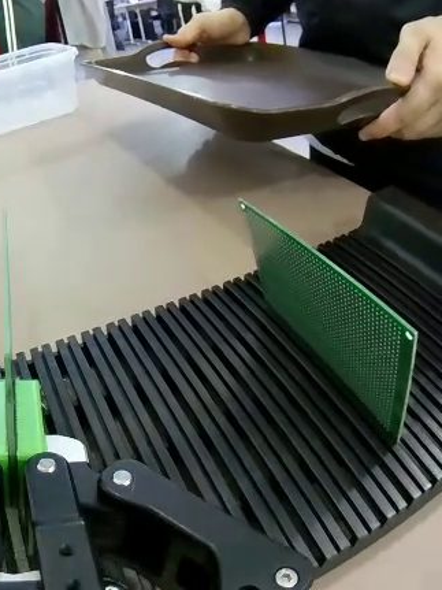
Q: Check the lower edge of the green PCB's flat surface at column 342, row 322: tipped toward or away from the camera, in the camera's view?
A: away
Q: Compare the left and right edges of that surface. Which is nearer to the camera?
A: right
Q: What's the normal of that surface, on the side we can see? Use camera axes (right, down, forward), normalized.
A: [-0.83, 0.51, -0.23]
